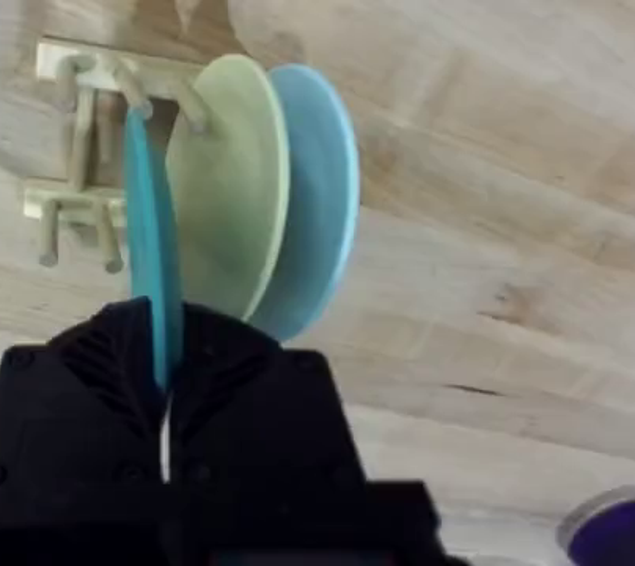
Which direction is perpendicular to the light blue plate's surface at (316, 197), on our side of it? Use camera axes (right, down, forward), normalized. (-0.77, -0.02, -0.64)
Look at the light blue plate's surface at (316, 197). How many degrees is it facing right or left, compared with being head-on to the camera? Left by 51 degrees
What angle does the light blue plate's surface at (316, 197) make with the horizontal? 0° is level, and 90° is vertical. 78 degrees
